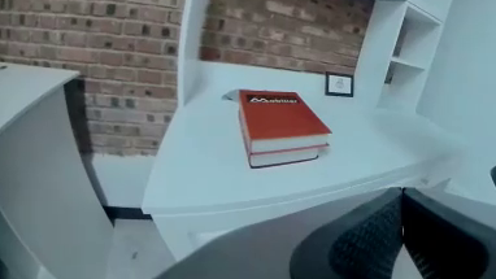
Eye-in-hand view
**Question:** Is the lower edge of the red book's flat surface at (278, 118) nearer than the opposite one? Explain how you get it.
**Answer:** Normal (right, down, forward): (0.01, -0.83, -0.56)
Result: yes

